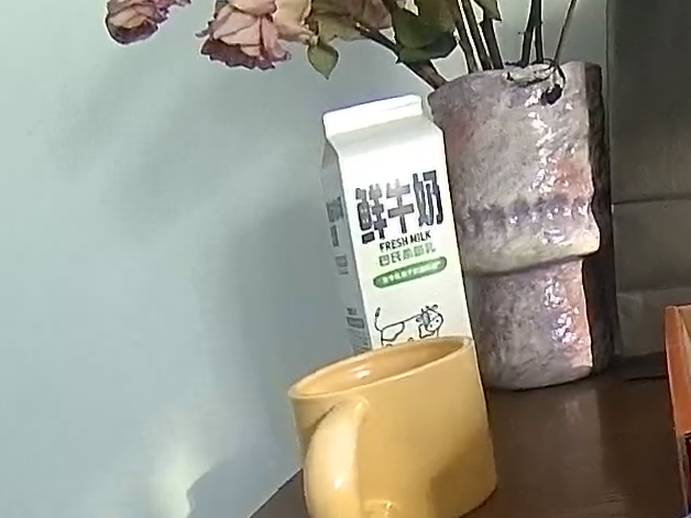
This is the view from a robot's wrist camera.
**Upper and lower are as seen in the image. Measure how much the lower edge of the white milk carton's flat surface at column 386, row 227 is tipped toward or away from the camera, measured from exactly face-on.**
toward the camera by 4 degrees

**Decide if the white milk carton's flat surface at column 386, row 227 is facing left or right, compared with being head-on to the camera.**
right

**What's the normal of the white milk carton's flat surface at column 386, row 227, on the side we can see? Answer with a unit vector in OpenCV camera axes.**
(0.20, -0.04, -0.98)

